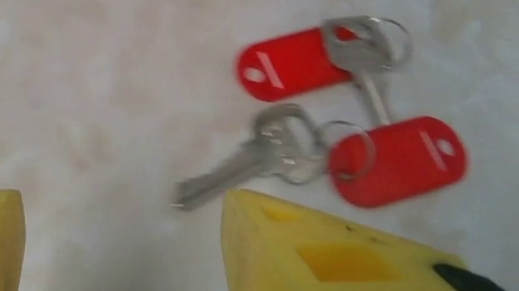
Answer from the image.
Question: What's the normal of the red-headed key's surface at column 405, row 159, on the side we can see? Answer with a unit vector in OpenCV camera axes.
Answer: x=0.33, y=-0.27, z=-0.91

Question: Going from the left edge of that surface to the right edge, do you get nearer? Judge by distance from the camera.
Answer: No.

